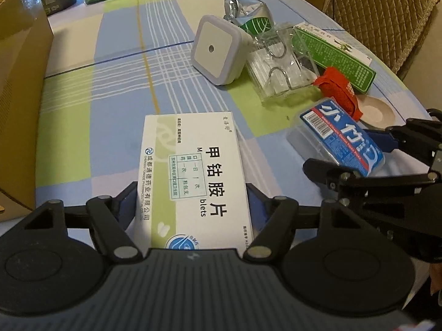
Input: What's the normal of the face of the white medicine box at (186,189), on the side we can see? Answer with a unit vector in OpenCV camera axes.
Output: [0.09, -0.50, -0.86]
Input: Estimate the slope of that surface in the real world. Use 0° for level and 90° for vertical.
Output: 2°
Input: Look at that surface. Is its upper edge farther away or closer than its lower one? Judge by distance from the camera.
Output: farther away
